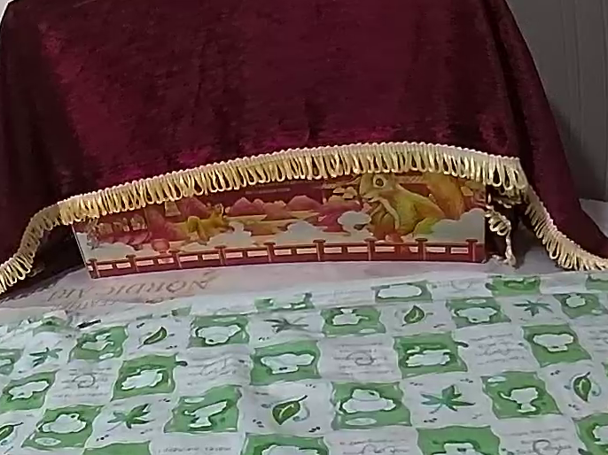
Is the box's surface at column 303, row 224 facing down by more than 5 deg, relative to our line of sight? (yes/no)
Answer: Yes
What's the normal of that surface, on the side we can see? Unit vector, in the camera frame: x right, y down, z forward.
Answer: [-0.10, 0.37, -0.92]
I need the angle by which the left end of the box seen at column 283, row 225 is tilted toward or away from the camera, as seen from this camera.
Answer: Away by 12 deg
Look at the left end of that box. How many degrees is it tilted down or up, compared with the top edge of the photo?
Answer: Down by 5 deg
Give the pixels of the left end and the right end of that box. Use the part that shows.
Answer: column 77, row 253 and column 489, row 218
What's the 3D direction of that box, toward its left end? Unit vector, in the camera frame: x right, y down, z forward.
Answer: [-0.98, 0.09, 0.15]
